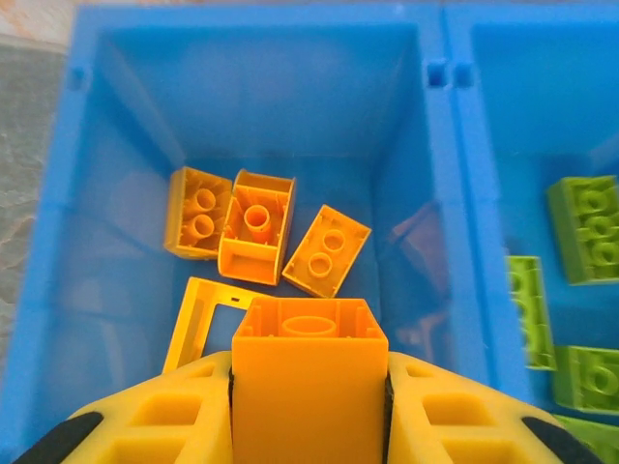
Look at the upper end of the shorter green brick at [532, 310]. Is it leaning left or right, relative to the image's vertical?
left
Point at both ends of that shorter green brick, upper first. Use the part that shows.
[519, 255] and [545, 369]
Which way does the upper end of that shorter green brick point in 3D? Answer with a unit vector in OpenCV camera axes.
x=-0.05, y=-0.95, z=0.30
